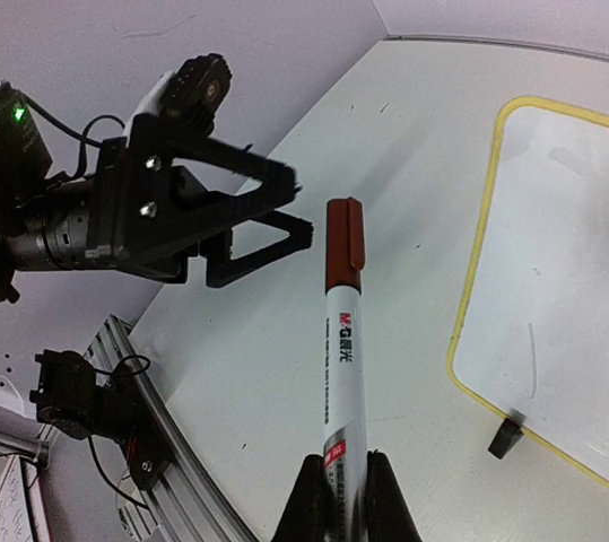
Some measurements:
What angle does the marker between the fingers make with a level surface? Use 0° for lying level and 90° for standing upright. 3°
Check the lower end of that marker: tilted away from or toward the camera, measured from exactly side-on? Toward
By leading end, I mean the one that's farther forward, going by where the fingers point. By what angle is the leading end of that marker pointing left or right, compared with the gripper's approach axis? 1° left
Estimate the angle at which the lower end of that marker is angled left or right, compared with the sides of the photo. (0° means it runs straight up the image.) 1° right
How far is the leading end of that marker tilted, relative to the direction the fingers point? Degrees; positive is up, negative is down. 28
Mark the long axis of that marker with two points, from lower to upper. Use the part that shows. [347, 541] and [342, 198]
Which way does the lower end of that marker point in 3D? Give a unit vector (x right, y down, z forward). (-0.05, 0.81, -0.59)
